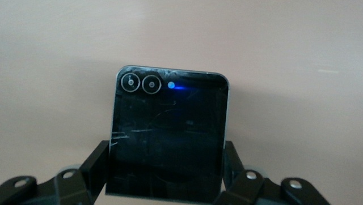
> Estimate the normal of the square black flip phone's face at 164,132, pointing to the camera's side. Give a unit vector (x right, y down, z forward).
(-0.02, 0.09, -1.00)
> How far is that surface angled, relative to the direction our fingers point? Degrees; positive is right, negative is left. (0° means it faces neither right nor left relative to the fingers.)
-1
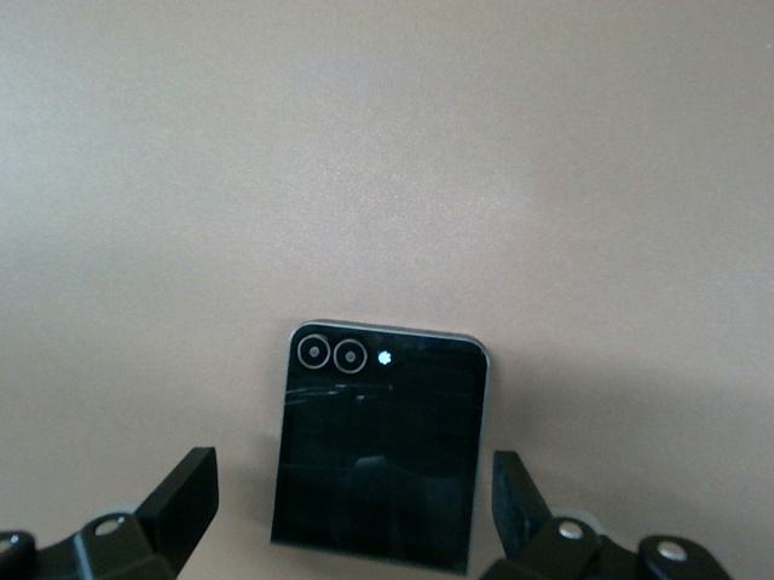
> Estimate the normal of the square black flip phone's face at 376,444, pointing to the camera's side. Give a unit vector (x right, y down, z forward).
(-0.13, 0.01, -0.99)
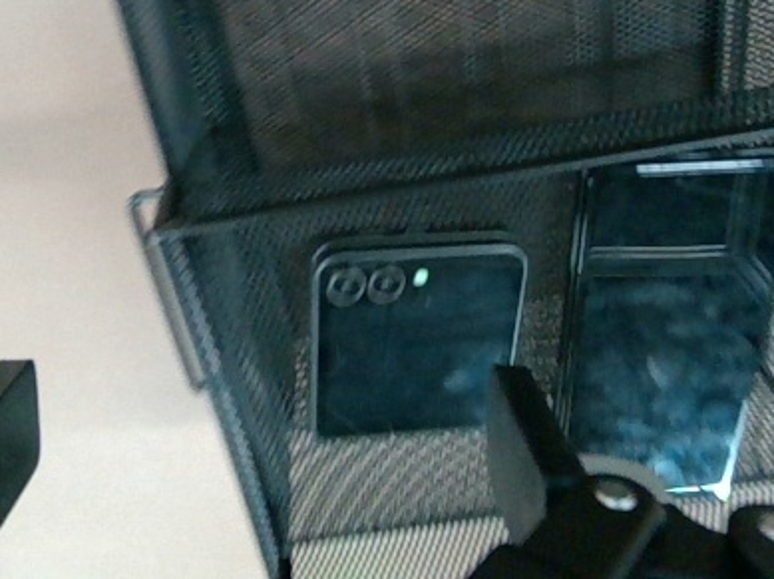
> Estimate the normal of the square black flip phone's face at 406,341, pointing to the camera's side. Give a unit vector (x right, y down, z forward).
(0.13, 0.60, -0.79)
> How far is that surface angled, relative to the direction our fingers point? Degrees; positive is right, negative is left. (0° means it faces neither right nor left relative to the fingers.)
3
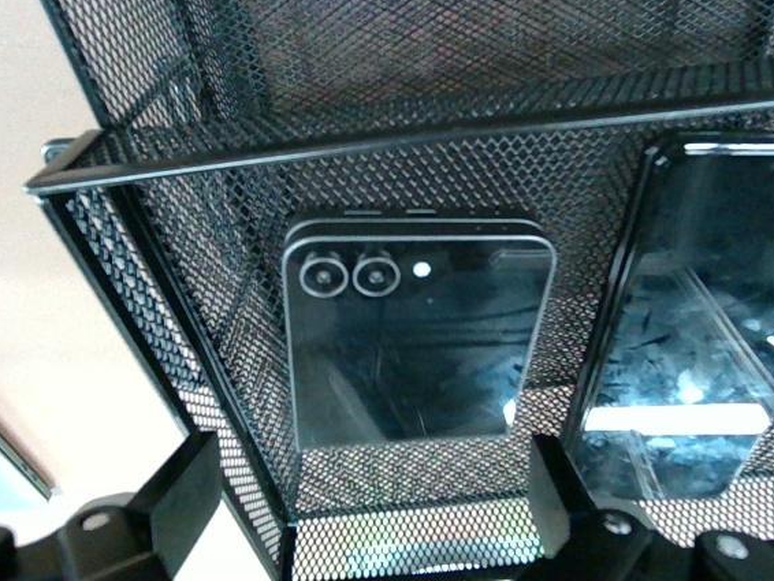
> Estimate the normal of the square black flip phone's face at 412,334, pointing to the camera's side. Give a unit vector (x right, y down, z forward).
(0.04, 0.62, -0.79)
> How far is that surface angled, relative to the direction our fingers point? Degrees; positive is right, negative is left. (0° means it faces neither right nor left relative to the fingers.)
4
